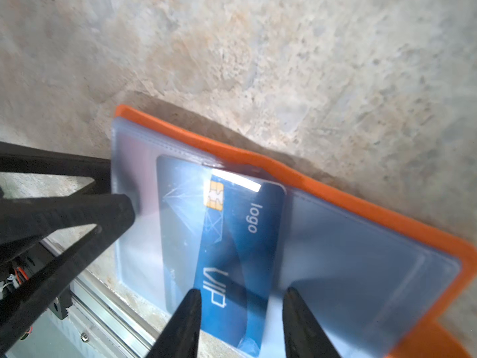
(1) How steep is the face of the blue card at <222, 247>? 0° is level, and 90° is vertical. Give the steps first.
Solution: Normal (right, down, forward): [-0.40, 0.32, -0.86]
Up: [-0.45, 0.32, -0.83]
Result: 3°
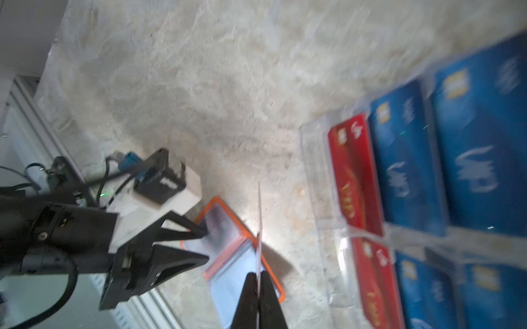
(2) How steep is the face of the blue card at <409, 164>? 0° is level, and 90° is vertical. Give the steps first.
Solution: Normal (right, down, forward): [-0.88, 0.18, -0.44]
Up: [-0.29, 0.03, -0.96]
Result: 47°
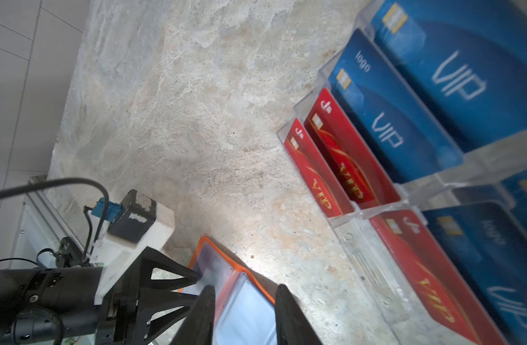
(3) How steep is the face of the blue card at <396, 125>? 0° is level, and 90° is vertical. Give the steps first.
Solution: Normal (right, down, forward): [-0.82, 0.35, -0.45]
Up: [-0.32, -0.05, -0.95]
Result: 48°
